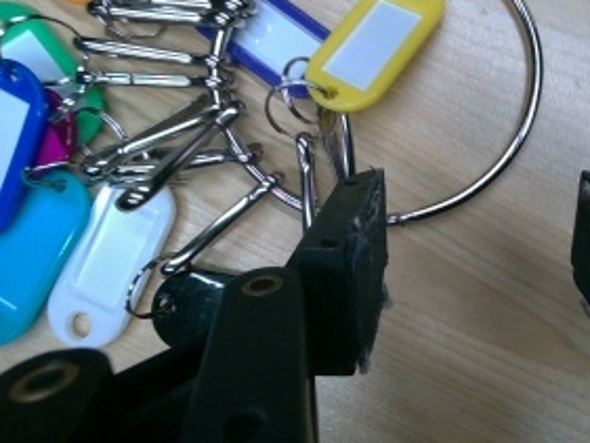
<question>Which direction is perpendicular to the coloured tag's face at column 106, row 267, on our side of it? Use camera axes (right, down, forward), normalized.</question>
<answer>[-0.29, 0.00, -0.96]</answer>
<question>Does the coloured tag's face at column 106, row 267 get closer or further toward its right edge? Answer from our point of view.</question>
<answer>closer</answer>
